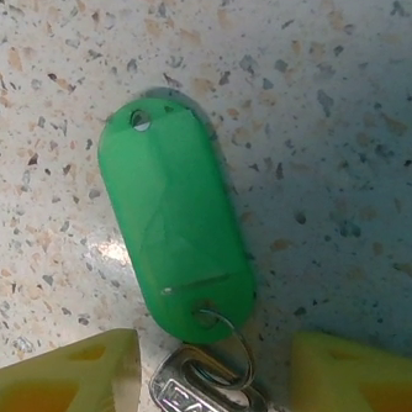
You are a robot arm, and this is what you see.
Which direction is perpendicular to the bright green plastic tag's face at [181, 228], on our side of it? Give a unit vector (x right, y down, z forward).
[-0.11, 0.15, -0.98]
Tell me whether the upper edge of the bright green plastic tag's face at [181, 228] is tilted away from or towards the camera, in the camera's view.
towards the camera
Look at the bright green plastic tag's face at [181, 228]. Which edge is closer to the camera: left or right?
the right edge
